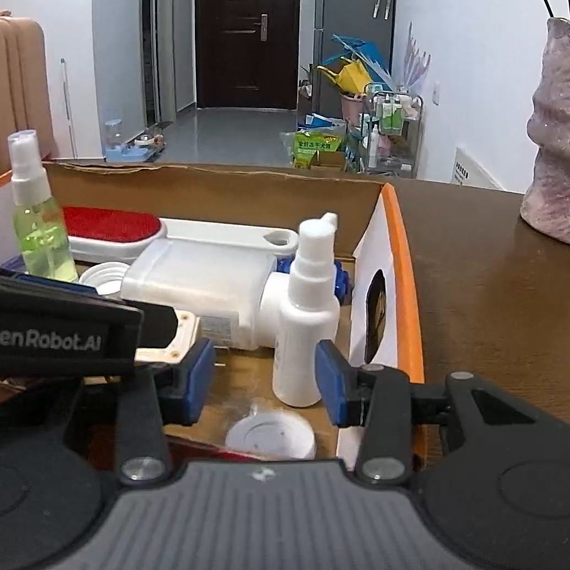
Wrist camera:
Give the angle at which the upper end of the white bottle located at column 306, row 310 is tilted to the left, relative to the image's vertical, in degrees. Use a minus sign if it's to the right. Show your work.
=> Ends: upper column 323, row 214; lower column 287, row 405
Result: -11
